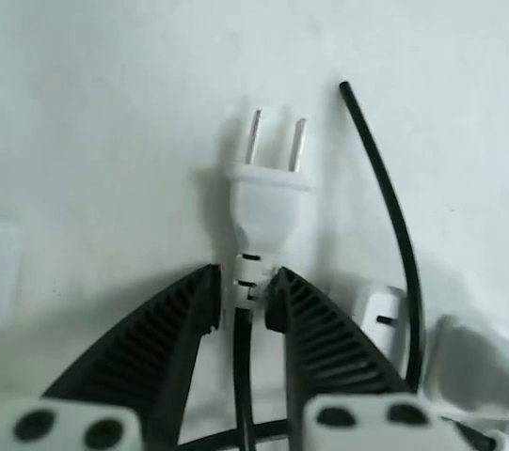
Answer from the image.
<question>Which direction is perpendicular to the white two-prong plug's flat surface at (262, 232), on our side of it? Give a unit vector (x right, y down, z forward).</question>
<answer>x=0.17, y=0.09, z=-0.98</answer>
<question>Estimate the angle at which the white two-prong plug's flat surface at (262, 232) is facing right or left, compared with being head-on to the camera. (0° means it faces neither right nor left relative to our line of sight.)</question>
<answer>Right by 11°</answer>
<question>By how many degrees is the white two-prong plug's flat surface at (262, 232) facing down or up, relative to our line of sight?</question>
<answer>Down by 6°</answer>
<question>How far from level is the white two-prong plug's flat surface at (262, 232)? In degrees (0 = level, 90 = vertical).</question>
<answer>2°</answer>
